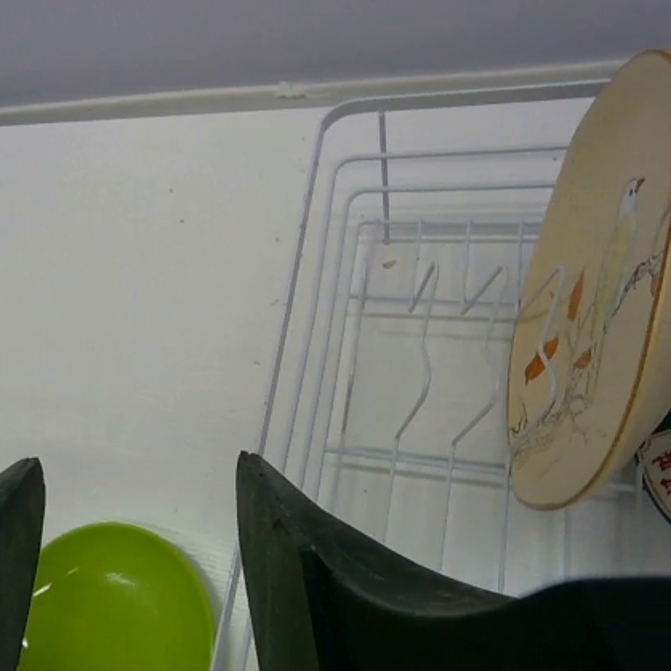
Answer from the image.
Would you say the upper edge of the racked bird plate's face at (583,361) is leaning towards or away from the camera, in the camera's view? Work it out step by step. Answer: Normal (right, down, forward): x=-0.97, y=-0.24, z=0.04
Result: Away from the camera
